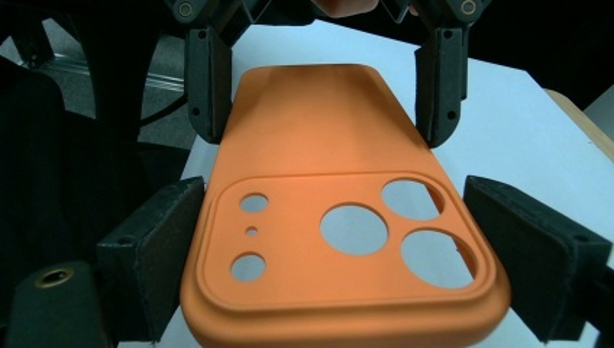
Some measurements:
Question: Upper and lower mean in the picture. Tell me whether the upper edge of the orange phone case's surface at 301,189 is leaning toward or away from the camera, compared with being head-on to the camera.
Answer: away

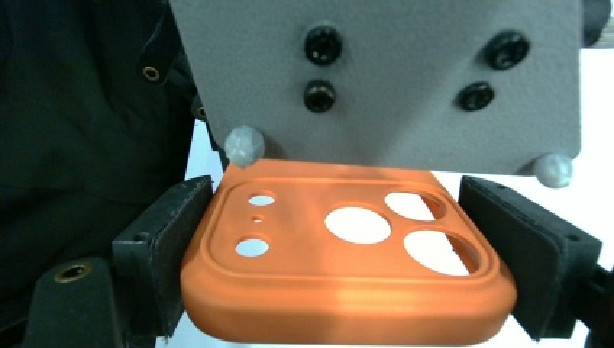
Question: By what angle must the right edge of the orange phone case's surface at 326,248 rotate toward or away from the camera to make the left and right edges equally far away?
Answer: turn it toward the camera by 6 degrees

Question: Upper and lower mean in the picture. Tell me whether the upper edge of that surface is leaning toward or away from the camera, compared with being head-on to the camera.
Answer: away

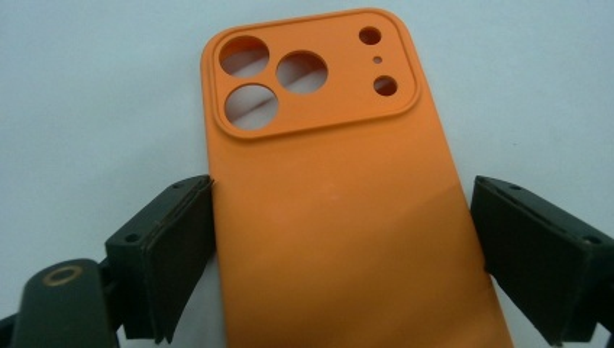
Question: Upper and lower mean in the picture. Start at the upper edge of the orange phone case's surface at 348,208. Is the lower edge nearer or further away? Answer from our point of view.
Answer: nearer

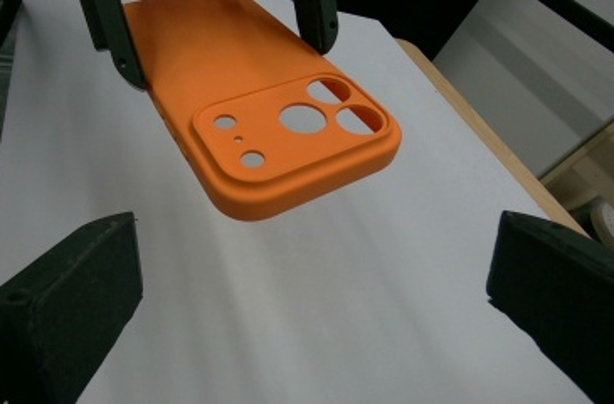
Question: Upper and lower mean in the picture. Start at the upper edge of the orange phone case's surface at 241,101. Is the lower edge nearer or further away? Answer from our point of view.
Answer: nearer

